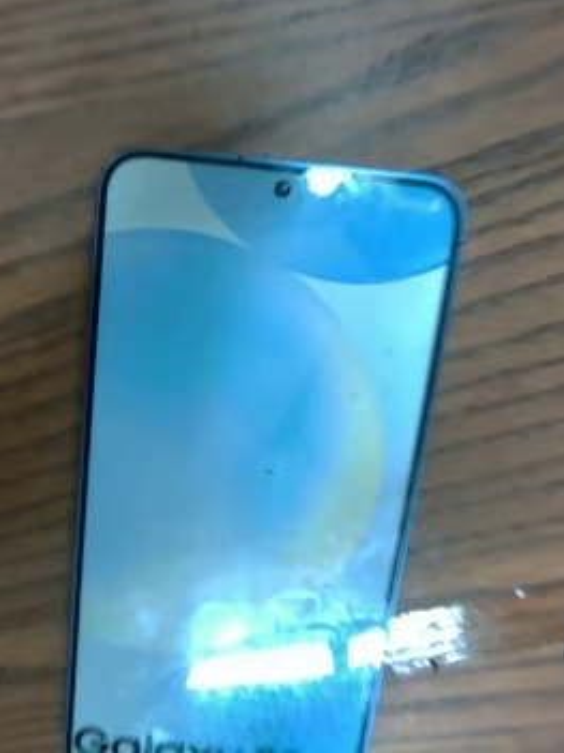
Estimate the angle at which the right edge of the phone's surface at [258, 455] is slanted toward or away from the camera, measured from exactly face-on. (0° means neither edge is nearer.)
2 deg away
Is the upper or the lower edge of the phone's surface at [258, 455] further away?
lower
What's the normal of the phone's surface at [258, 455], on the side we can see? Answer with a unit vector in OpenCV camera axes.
x=0.06, y=0.26, z=-0.96
